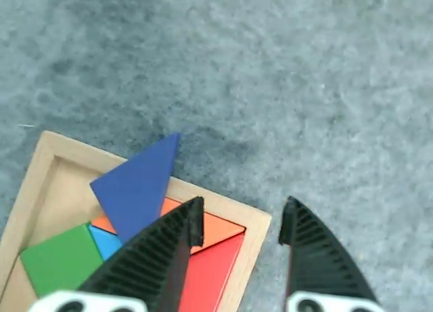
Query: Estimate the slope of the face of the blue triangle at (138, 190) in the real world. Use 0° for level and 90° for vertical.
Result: 6 deg
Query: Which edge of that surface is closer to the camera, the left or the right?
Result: right
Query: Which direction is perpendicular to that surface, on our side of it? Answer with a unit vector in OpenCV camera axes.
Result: [-0.11, -0.05, -0.99]
